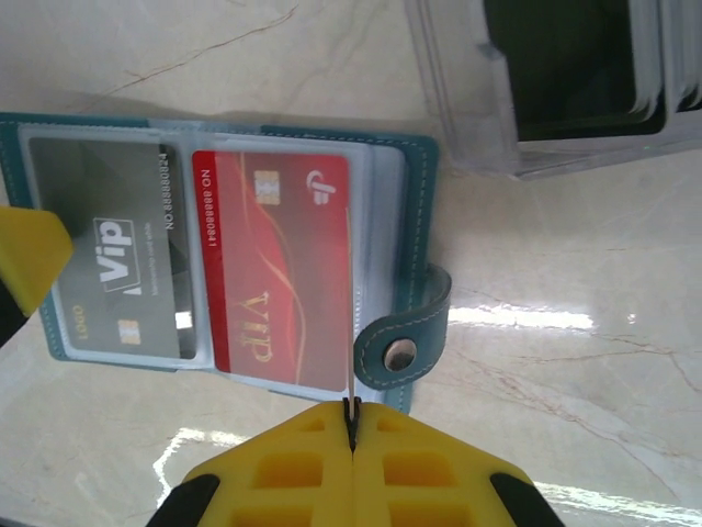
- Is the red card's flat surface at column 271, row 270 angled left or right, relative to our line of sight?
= Left
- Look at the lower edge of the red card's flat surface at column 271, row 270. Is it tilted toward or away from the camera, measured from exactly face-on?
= Away from the camera
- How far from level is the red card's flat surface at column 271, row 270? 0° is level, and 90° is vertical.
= 2 degrees
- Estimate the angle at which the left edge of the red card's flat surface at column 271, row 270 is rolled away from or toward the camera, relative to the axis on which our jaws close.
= 14 degrees away from the camera
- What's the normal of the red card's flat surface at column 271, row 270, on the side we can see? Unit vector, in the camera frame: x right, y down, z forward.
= [-0.24, 0.33, -0.91]
